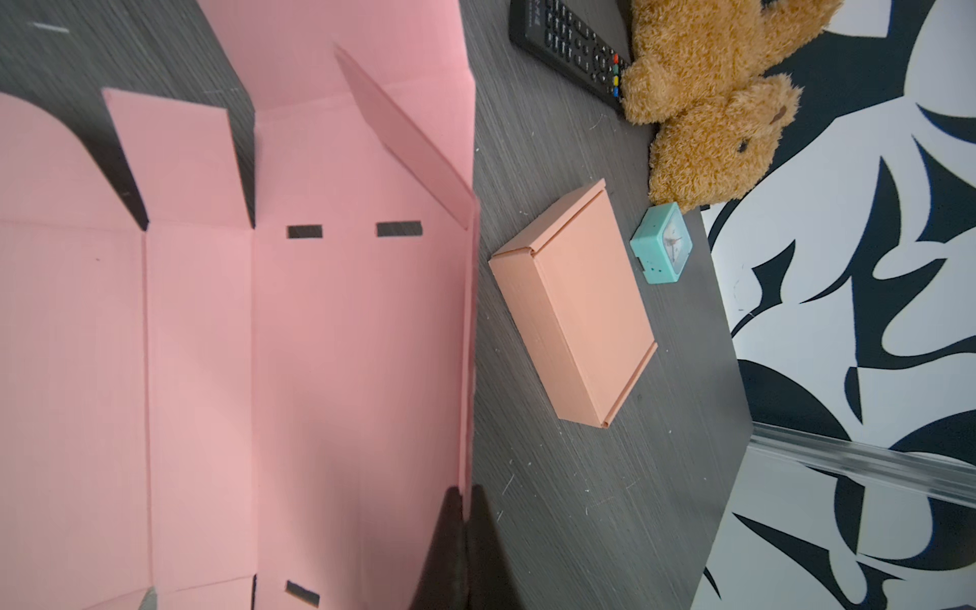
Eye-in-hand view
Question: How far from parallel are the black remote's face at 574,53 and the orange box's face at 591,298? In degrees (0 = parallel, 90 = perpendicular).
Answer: 7°

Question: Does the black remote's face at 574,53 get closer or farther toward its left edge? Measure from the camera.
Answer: closer

